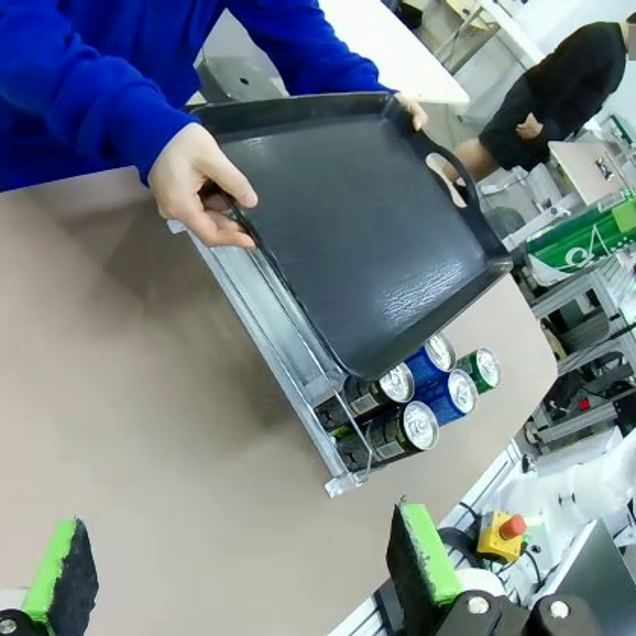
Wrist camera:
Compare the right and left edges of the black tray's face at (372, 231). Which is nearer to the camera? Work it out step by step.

Normal (right, down, forward): x=0.56, y=-0.42, z=-0.71
Result: The left edge

